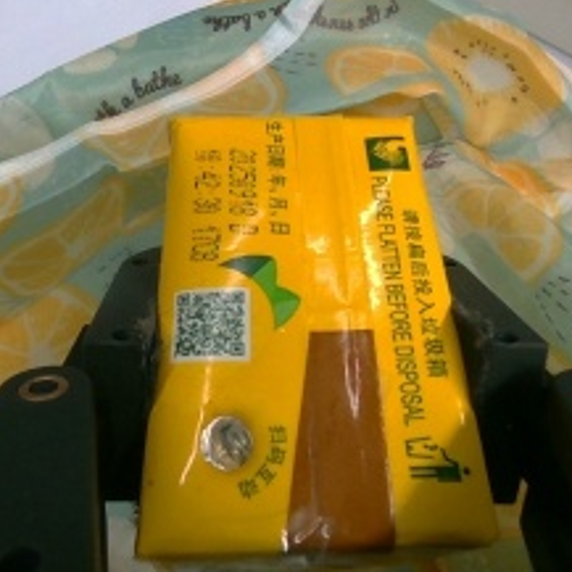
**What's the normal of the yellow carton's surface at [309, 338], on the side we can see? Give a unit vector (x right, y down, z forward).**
(0.12, -0.46, -0.88)

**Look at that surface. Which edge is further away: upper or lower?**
Upper

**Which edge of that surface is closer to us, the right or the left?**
Left

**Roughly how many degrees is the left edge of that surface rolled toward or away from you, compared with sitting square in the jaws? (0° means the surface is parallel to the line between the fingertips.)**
Toward by 3 deg

